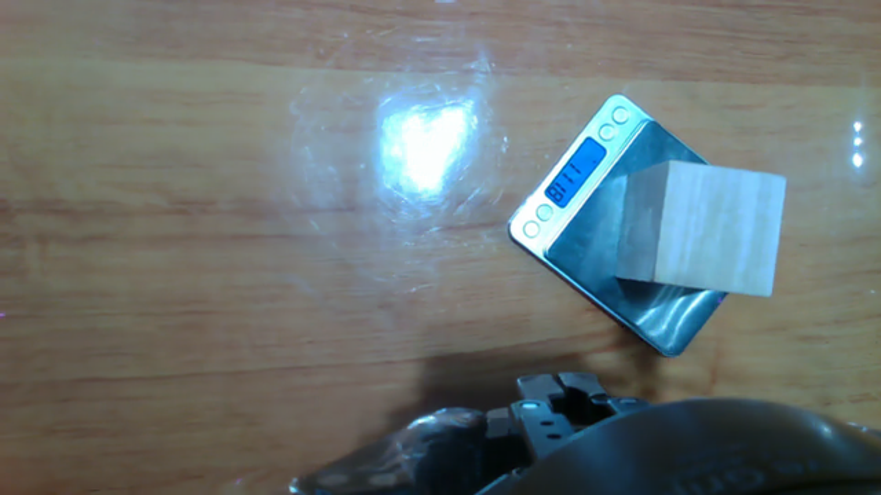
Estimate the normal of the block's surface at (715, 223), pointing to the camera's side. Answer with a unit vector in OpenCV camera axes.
[0.03, 0.02, -1.00]

